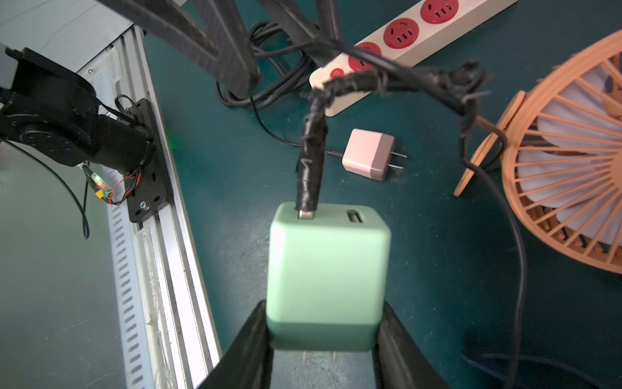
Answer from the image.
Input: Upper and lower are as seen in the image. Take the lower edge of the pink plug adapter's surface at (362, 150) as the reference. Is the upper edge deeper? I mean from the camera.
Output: Yes.
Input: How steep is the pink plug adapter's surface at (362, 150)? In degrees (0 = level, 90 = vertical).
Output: 5 degrees.
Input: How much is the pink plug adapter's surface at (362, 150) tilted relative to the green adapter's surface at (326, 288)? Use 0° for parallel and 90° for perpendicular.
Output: 32 degrees.
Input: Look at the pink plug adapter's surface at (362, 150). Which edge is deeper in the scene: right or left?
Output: Left.
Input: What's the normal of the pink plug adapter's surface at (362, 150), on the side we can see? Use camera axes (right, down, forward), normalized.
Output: [-0.37, -0.24, -0.90]
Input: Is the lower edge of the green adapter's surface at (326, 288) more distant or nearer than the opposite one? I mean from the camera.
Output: More distant.
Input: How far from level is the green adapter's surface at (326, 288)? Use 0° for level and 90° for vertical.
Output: 30 degrees.
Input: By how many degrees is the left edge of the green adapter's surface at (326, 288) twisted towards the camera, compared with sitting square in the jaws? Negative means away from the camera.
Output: 2
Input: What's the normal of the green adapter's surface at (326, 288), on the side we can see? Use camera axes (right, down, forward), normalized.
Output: [0.01, 0.16, -0.99]
